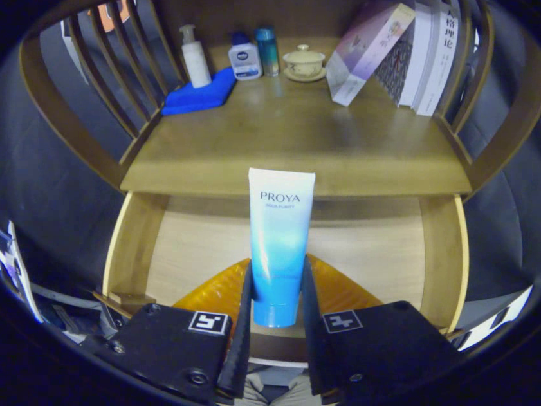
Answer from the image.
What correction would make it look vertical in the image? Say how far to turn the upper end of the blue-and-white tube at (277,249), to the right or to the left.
turn it 3° to the left

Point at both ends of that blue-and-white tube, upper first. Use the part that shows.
(280,169) and (273,327)

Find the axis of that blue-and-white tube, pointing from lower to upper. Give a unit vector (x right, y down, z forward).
[0.04, -1.00, -0.04]

